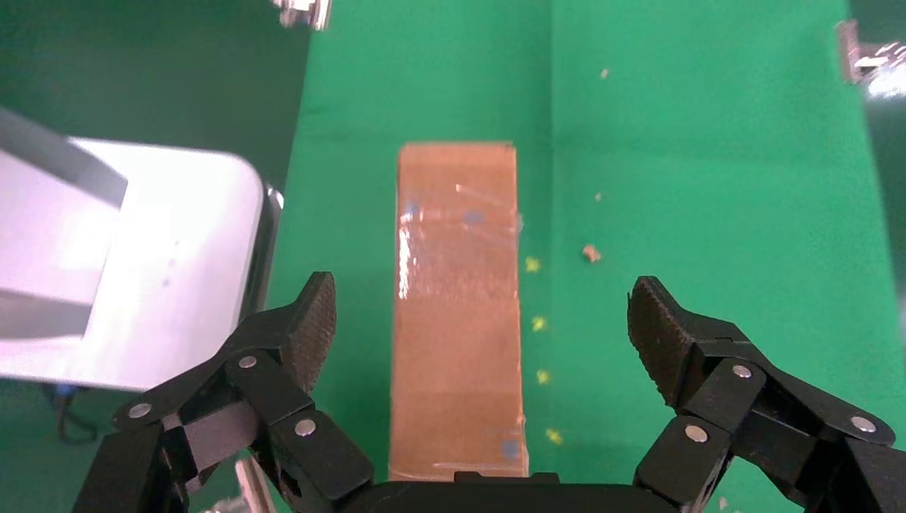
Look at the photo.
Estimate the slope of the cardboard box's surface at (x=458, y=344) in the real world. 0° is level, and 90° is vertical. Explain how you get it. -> Normal (right, down, forward): x=-0.03, y=-0.29, z=-0.96
Up: x=-0.04, y=-0.24, z=-0.97
Result: 3°
